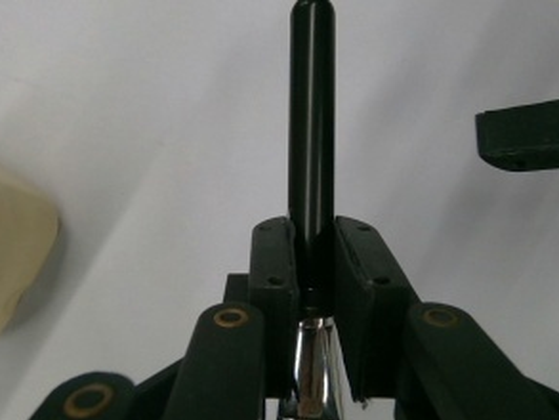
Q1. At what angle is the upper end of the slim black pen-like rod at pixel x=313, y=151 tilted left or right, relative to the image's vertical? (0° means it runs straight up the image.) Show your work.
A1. Ends: upper x=313, y=0; lower x=312, y=287
Result: 0 degrees

